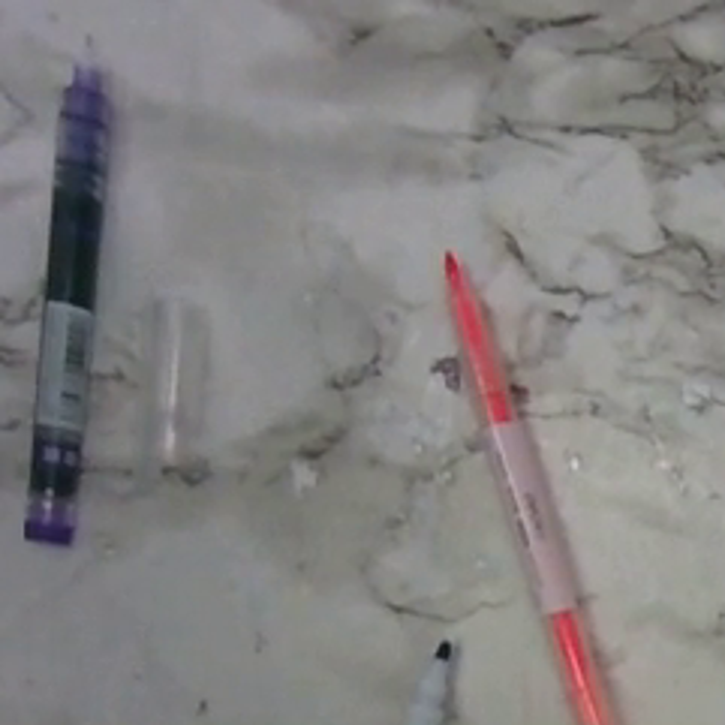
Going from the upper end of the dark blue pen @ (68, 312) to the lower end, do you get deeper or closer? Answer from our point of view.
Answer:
closer
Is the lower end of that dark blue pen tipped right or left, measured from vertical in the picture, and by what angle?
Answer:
left by 5 degrees
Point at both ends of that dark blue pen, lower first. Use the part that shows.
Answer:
(47, 543) and (88, 64)
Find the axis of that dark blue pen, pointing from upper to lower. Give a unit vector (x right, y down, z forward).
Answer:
x=-0.15, y=0.97, z=-0.21
